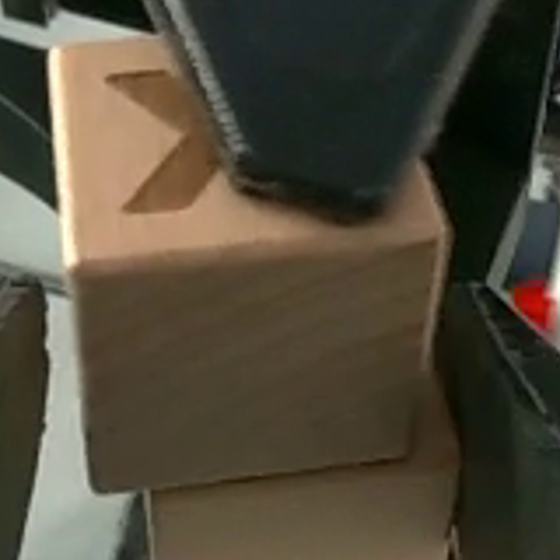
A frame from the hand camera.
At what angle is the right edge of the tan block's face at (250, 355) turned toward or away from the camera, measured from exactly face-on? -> 7° away
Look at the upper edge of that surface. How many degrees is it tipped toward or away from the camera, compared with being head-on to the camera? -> 48° toward
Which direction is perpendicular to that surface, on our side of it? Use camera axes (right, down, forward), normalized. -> x=0.10, y=0.70, z=-0.71
